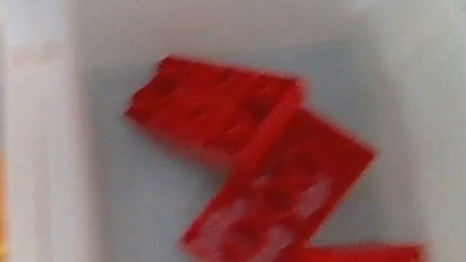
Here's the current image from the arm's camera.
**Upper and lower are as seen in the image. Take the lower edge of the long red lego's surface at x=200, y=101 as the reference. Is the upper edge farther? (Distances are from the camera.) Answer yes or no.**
Yes.

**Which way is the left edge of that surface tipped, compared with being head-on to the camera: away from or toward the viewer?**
Away.

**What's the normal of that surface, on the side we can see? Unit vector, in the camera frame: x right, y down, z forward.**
(-0.47, -0.51, -0.72)

